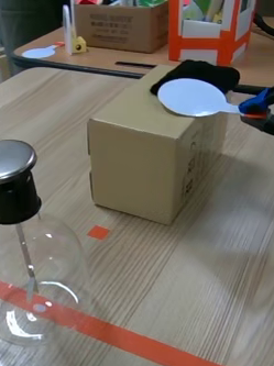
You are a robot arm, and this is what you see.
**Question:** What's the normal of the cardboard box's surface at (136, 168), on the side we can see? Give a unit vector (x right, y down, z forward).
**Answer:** (-0.43, 0.48, -0.76)

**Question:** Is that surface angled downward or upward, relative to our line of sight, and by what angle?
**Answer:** 30° down

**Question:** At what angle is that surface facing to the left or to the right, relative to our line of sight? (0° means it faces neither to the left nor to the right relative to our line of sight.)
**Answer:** 29° left

